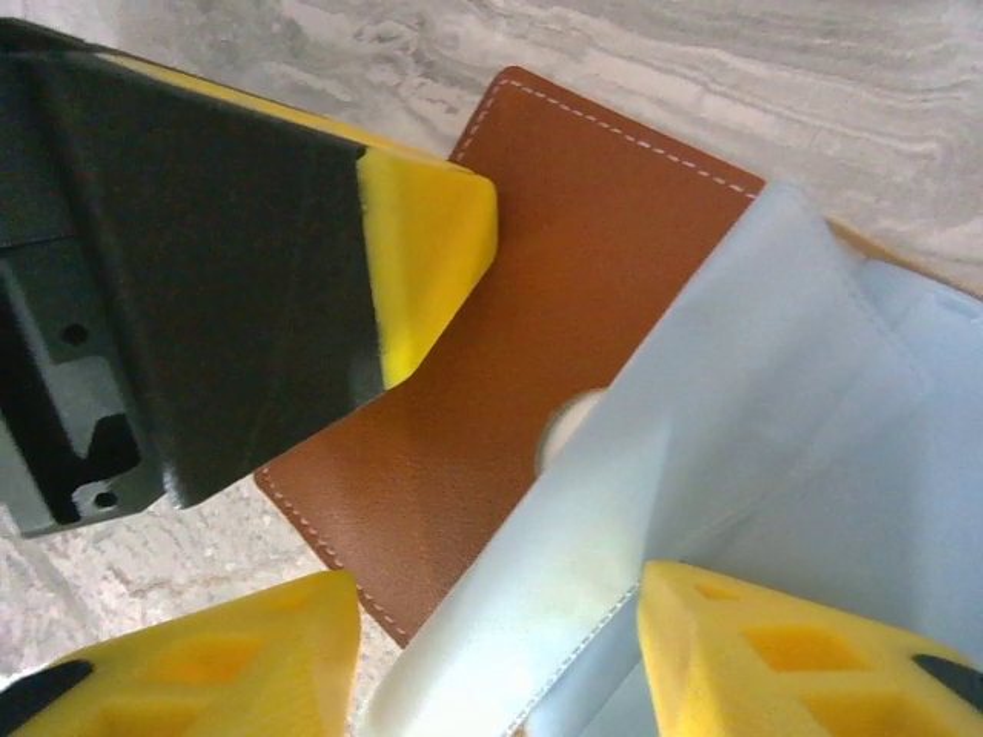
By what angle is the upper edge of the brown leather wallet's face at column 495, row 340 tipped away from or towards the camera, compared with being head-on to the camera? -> 6° away
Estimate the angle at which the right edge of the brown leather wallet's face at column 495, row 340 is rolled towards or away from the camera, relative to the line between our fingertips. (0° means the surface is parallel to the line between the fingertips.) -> 25° towards
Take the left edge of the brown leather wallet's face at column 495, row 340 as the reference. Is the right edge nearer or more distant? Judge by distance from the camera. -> Nearer
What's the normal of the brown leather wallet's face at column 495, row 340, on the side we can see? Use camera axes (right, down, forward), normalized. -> x=-0.43, y=-0.06, z=-0.90
